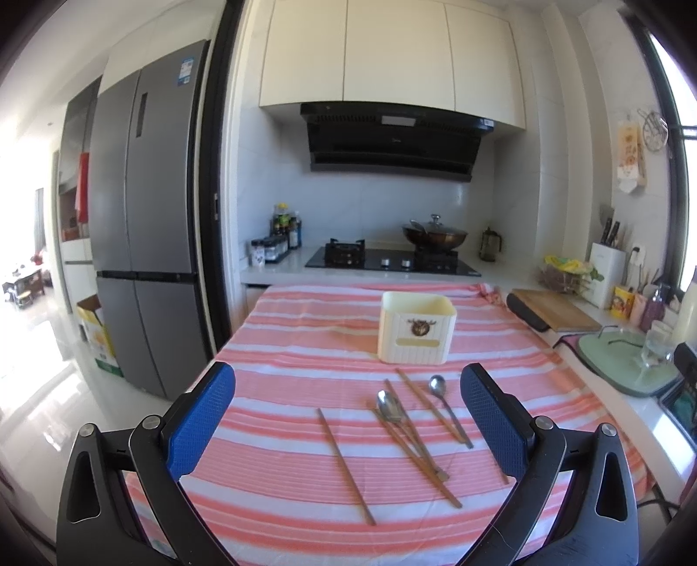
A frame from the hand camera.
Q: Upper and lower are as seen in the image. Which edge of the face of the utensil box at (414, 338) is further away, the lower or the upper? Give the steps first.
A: Normal (right, down, forward): [-0.13, 0.31, -0.94]
Result: the lower edge
